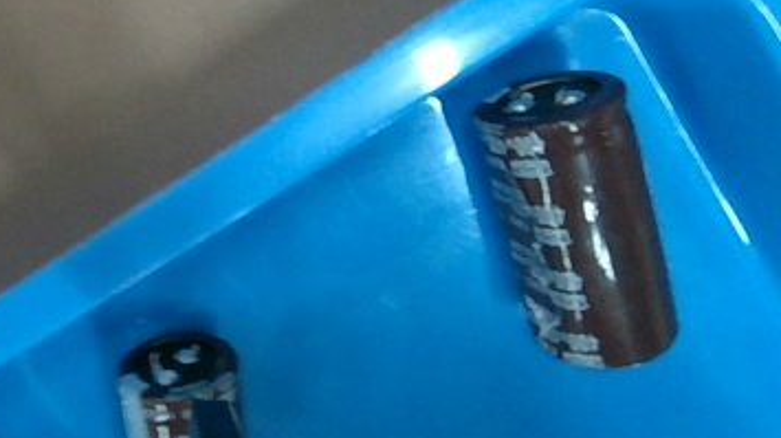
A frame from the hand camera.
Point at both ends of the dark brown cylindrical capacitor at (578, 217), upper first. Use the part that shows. (539, 77) and (618, 366)
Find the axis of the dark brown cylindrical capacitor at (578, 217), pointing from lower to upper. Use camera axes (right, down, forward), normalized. (-0.27, -0.87, -0.41)
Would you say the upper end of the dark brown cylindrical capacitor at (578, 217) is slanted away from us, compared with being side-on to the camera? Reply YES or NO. NO
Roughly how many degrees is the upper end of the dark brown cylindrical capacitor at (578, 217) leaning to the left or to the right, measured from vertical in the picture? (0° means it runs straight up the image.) to the left by 15°
